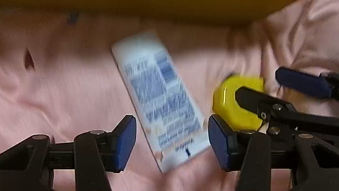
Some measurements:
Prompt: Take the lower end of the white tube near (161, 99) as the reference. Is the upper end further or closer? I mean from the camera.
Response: Closer.

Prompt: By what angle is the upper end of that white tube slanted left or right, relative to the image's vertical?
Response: 22° left.

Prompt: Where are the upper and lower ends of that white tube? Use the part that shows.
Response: (136, 34) and (187, 163)

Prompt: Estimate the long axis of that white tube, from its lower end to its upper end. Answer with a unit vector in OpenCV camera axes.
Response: (-0.35, -0.91, -0.21)

